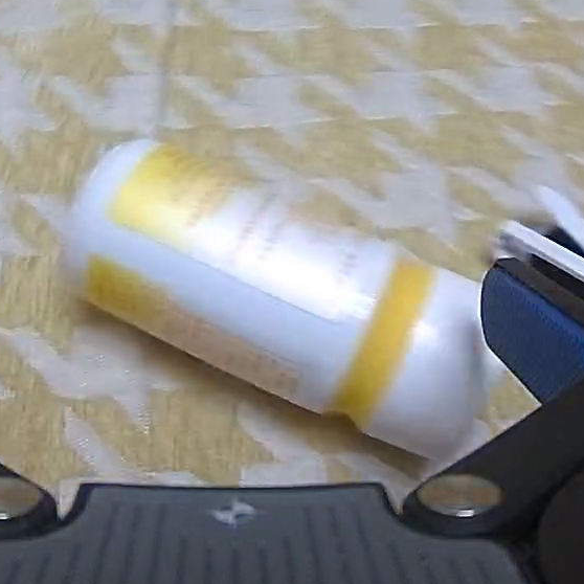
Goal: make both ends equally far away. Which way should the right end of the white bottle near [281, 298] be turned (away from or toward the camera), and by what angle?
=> turn it away from the camera by 6°
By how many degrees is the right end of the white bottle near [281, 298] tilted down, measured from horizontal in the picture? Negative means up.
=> 25
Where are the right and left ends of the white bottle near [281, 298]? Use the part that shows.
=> [489, 390] and [77, 196]
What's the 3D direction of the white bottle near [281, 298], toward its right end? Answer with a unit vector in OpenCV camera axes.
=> x=0.90, y=0.43, z=-0.09
